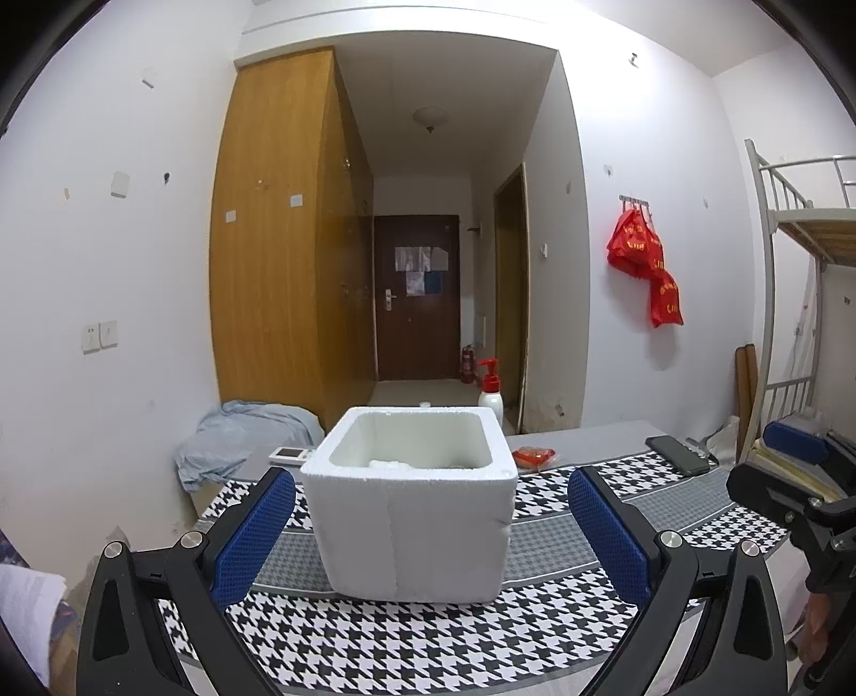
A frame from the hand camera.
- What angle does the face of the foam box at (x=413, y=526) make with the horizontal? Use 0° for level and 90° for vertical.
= 89 degrees
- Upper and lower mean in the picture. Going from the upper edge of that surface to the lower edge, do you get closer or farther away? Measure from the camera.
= Farther away
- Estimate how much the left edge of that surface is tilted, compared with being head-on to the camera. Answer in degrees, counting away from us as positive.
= 5
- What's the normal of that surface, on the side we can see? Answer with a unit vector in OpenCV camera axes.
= x=-0.03, y=0.15, z=-0.99
